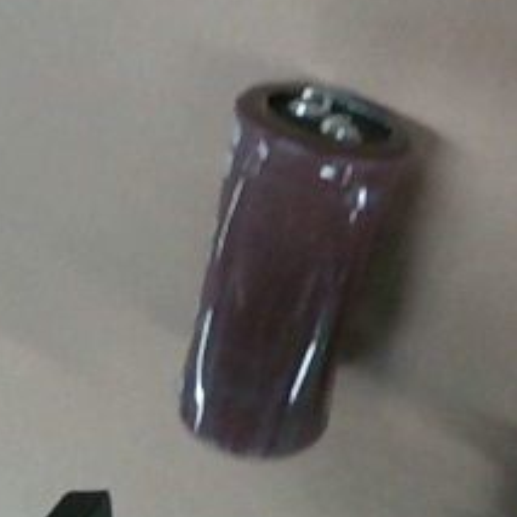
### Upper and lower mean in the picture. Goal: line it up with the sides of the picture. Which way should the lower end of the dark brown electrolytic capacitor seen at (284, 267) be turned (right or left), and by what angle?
Turn it 12 degrees right

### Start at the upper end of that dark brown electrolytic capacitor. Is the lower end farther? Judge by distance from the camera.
Yes

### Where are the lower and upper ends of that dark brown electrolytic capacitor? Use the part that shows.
(243, 454) and (325, 86)

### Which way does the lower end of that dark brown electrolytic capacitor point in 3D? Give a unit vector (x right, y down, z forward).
x=-0.18, y=0.89, z=0.43

